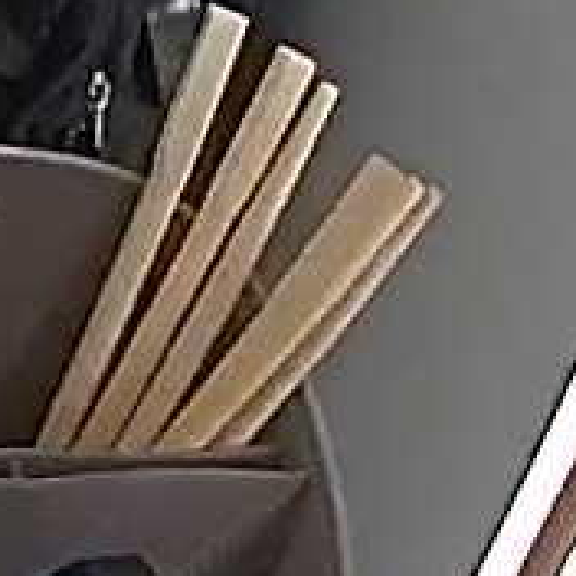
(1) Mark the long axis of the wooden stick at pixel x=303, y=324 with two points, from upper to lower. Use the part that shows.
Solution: x=416, y=177 and x=184, y=468
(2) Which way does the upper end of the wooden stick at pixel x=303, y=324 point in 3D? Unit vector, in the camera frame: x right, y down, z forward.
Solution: [0.64, -0.76, -0.11]
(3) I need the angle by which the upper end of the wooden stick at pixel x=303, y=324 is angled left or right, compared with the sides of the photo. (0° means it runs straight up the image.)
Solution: Right by 39 deg.
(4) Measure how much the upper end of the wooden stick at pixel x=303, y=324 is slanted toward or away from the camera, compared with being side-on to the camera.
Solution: Toward the camera by 7 deg.
